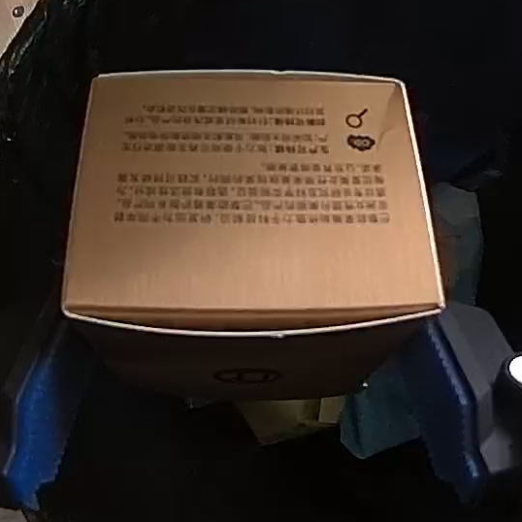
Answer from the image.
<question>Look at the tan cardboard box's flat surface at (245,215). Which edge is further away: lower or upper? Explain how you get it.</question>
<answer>Normal (right, down, forward): (0.08, -0.38, -0.92)
Result: the upper edge</answer>
